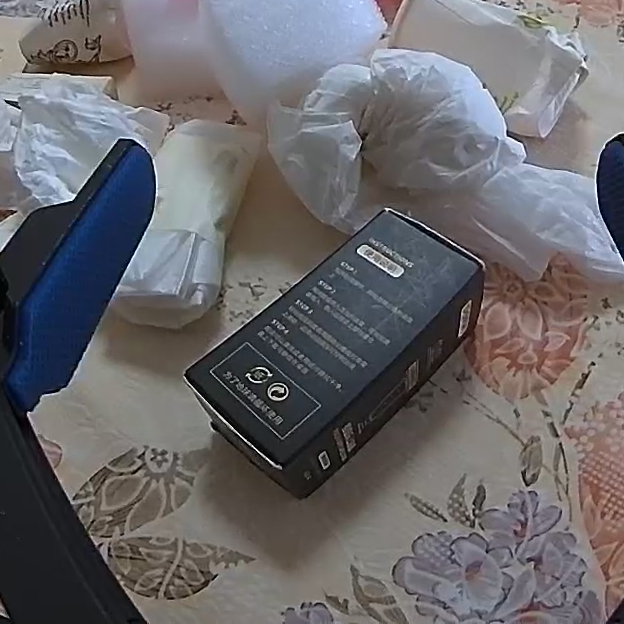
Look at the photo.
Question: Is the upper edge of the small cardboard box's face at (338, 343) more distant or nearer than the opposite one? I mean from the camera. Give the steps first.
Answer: Normal (right, down, forward): x=-0.09, y=-0.50, z=-0.86
Result: More distant.

